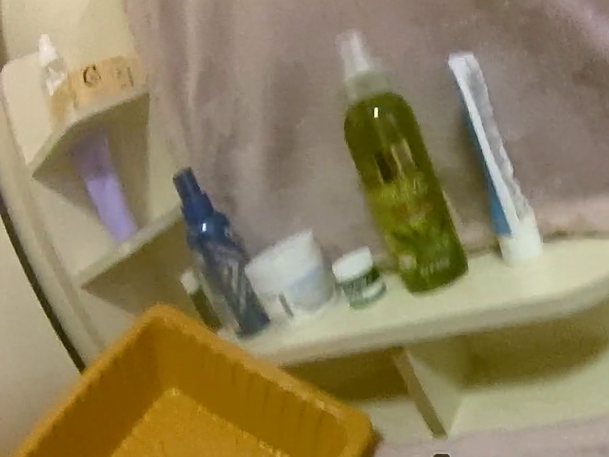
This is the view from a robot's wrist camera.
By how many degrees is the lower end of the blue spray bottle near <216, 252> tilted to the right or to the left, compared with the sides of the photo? 25 degrees right
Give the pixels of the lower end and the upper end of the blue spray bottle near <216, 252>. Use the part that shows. <256, 333> and <181, 170>
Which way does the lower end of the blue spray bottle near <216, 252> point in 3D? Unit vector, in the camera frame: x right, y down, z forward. [0.43, 0.90, 0.03]
